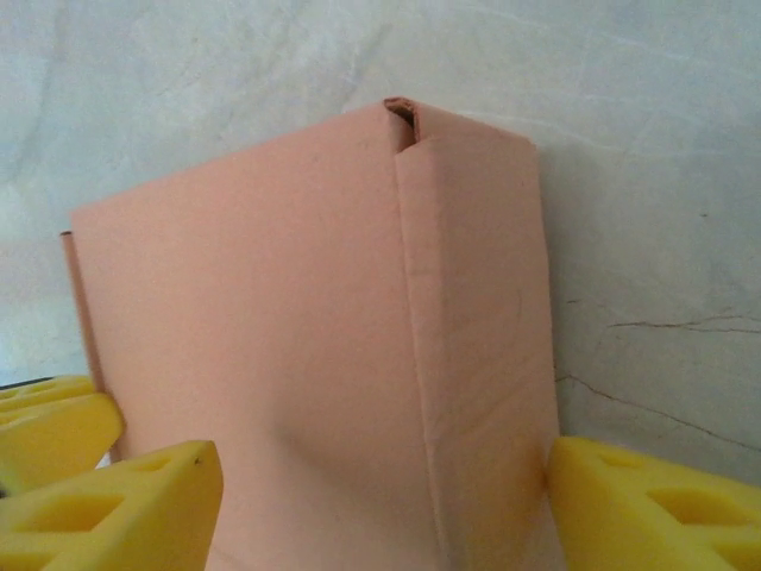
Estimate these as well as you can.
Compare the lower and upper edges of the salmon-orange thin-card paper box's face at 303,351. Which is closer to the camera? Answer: Upper.
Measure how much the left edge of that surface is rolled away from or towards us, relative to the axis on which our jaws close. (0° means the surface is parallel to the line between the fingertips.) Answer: Away by 40°.
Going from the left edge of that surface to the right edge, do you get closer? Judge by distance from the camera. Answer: Yes.
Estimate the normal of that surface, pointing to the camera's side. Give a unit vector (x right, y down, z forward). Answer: (-0.64, 0.18, -0.75)
